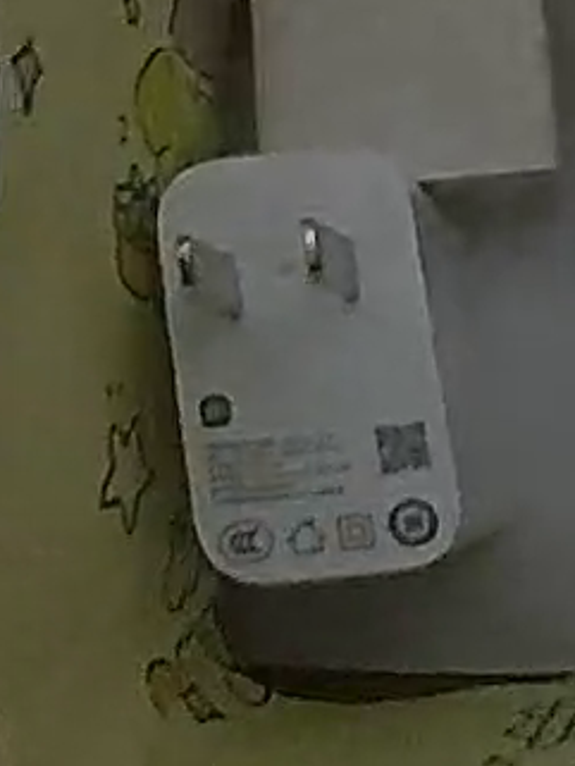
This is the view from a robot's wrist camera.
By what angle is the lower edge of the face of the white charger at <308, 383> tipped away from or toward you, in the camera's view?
0°
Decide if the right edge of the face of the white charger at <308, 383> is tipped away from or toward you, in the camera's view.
toward
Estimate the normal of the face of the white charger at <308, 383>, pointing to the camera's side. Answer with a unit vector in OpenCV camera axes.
x=-0.24, y=0.00, z=-0.97
